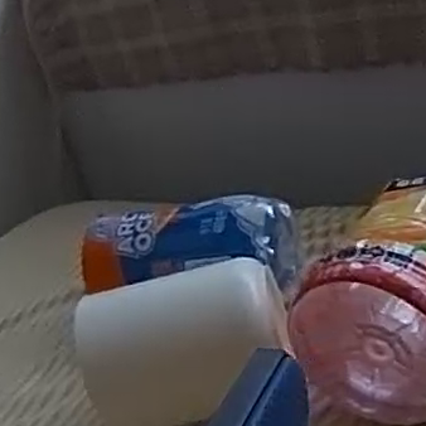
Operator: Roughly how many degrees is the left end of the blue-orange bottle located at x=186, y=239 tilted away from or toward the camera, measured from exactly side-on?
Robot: Away from the camera by 26 degrees
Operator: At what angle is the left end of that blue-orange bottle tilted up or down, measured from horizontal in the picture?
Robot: Down by 11 degrees
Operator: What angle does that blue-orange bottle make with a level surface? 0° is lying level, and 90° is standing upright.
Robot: 3 degrees
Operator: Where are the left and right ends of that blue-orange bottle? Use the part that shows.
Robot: x=79, y=260 and x=294, y=217
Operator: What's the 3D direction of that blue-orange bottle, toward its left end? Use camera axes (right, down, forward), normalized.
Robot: (-0.90, 0.19, 0.39)
